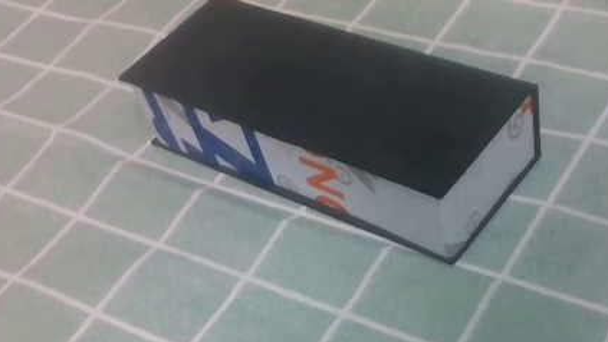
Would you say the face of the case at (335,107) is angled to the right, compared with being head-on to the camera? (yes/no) no
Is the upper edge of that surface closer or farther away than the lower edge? farther away
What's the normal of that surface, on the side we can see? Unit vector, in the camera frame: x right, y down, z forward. (-0.24, -0.71, -0.66)
